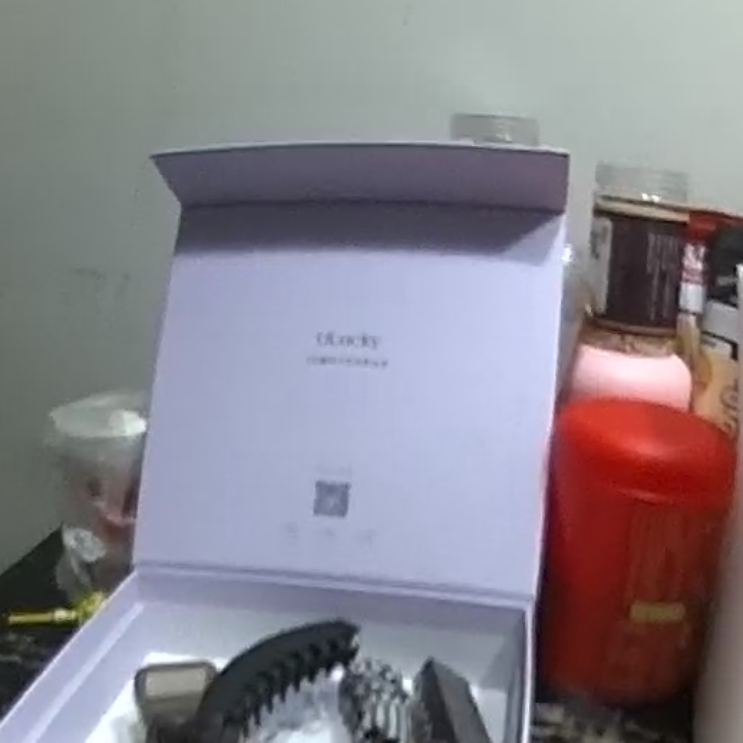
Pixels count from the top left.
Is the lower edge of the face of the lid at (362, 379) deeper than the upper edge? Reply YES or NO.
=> NO
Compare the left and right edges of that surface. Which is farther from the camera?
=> left
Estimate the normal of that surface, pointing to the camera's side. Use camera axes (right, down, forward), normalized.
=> (-0.16, -0.28, -0.95)
